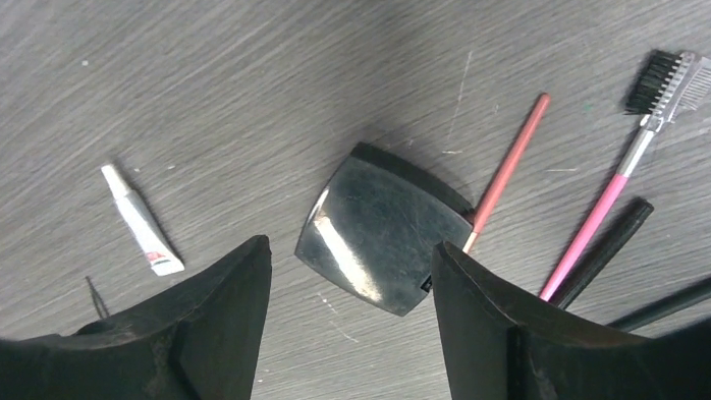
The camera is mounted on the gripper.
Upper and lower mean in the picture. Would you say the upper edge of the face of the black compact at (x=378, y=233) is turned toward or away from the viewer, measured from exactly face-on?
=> Toward
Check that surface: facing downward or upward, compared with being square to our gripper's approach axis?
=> Up
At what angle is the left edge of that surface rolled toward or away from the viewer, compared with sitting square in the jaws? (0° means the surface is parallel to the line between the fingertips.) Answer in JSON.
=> {"direction": "away", "degrees": 12}
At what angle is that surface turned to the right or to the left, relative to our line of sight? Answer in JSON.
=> {"direction": "left", "degrees": 11}
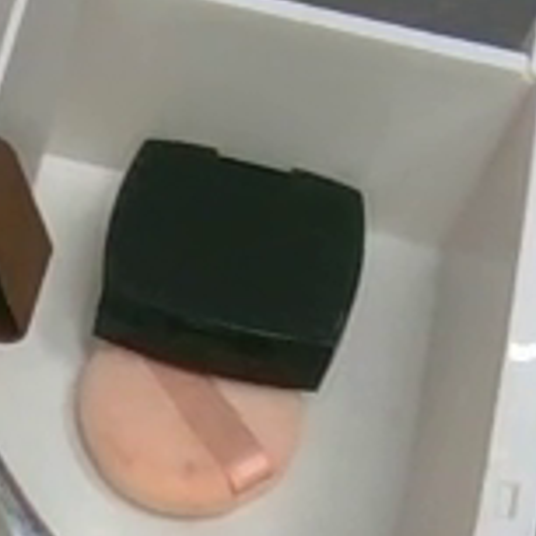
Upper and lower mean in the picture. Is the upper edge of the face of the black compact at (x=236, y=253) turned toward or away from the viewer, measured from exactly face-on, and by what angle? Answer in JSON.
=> {"direction": "away", "degrees": 42}
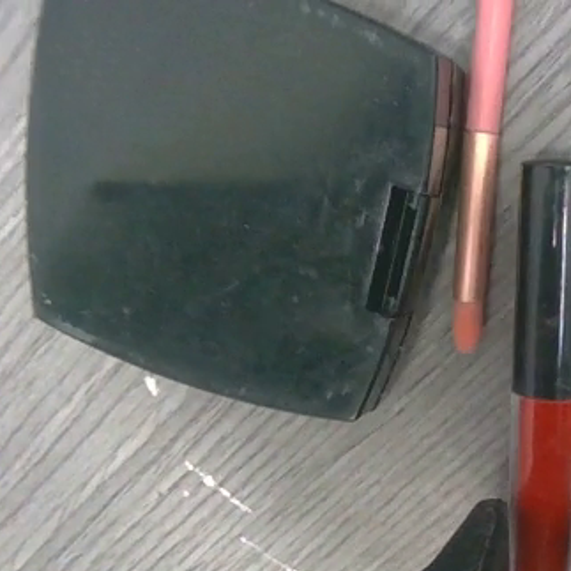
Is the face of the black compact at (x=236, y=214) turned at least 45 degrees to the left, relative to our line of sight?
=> No
